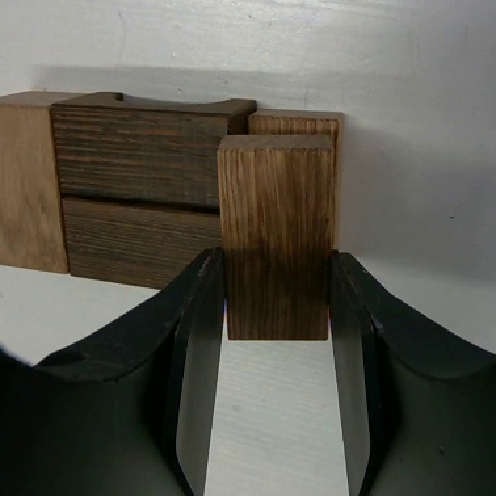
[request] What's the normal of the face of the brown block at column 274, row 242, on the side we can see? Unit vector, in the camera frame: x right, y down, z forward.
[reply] (-0.13, 0.41, -0.90)
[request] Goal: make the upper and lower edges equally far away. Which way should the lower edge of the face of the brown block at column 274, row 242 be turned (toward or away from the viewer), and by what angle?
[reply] turn it toward the viewer by 24°
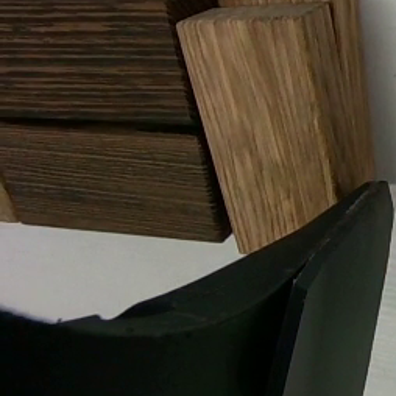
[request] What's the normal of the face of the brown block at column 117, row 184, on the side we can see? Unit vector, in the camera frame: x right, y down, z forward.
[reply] (-0.53, 0.48, -0.70)
